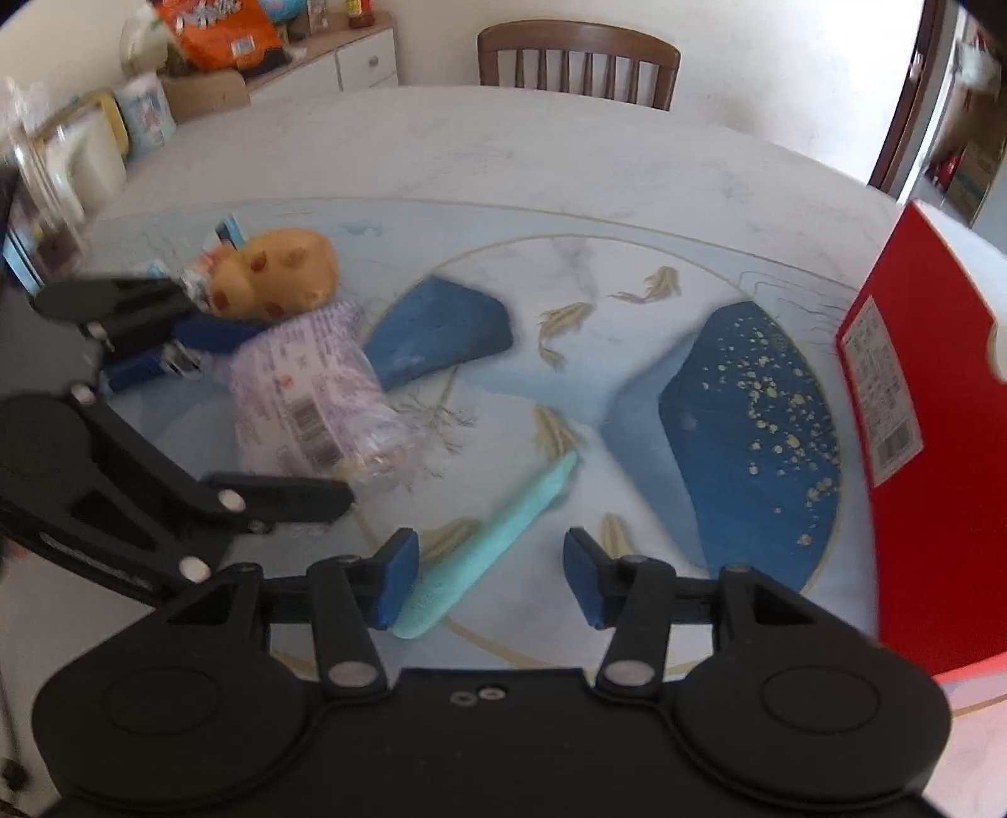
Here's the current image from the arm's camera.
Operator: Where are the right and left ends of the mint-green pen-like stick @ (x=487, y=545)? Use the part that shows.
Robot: (x=577, y=453) and (x=394, y=634)
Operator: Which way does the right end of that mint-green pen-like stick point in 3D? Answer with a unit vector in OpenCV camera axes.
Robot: [0.66, -0.57, 0.49]
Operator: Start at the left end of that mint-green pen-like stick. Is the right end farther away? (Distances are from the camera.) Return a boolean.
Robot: True
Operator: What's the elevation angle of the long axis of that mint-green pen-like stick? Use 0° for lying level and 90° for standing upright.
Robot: 4 degrees
